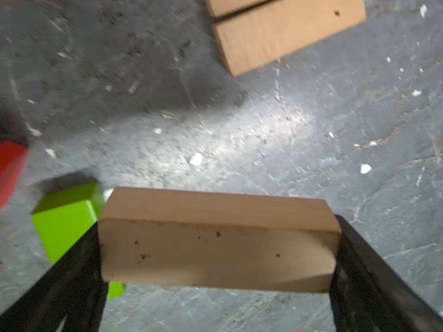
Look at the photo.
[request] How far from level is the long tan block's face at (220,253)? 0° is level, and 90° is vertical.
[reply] 11 degrees
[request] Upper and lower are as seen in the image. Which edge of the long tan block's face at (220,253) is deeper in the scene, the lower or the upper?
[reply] the lower edge
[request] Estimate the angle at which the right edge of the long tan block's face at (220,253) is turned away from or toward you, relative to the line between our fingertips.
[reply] toward me by 1 degree
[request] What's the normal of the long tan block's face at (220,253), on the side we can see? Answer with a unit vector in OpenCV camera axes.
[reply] [-0.01, 0.47, -0.88]
